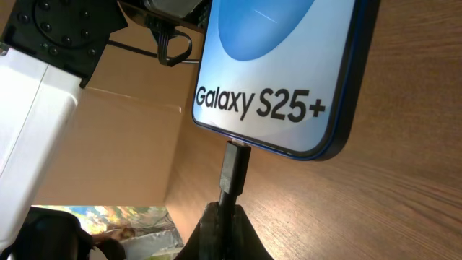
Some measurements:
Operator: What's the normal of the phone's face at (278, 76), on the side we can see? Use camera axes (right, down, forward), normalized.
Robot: x=-0.78, y=-0.12, z=-0.62
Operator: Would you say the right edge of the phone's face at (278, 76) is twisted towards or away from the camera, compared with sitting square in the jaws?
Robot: towards
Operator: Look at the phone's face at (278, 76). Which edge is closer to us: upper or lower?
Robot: lower
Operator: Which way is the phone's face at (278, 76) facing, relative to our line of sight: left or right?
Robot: left
